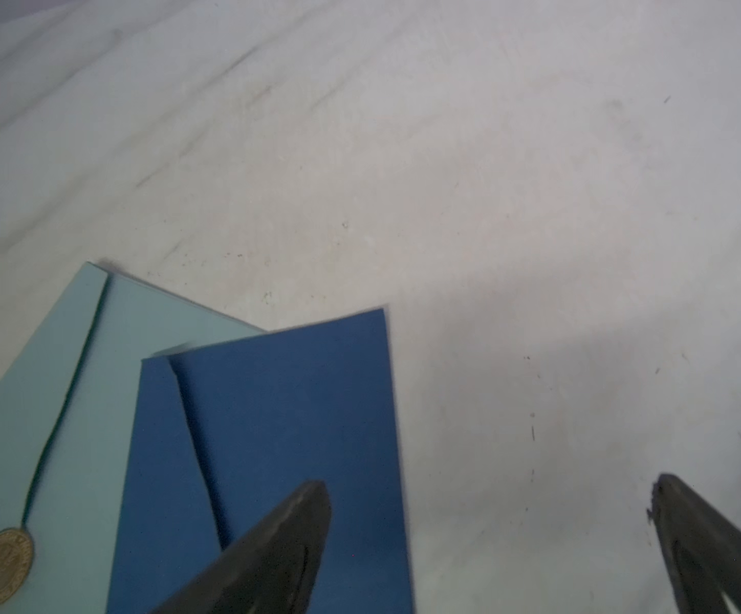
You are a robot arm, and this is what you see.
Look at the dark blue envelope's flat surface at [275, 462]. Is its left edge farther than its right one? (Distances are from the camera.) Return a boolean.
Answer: True
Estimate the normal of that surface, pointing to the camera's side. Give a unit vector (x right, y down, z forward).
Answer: (-0.34, -0.34, -0.87)
